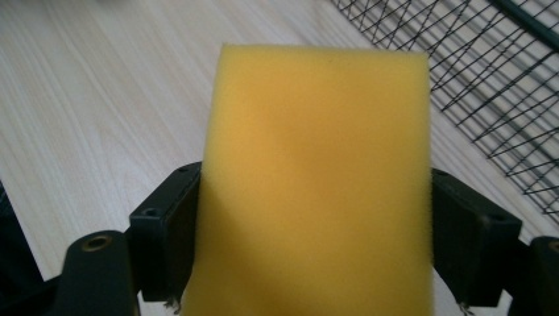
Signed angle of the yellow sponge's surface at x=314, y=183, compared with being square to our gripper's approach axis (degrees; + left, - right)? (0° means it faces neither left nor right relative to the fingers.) 4
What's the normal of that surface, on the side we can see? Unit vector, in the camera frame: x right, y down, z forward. (-0.05, -0.17, -0.98)
